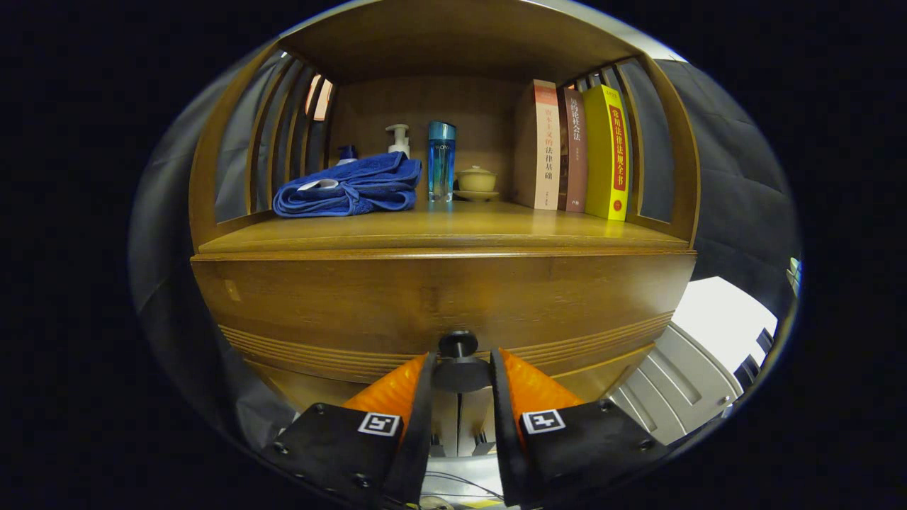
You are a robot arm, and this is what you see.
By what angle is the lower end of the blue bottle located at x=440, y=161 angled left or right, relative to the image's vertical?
Left by 1°.

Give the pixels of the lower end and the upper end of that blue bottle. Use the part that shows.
x=440, y=202 and x=441, y=120

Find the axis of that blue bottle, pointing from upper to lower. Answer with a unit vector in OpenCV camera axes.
[-0.01, 0.92, 0.40]

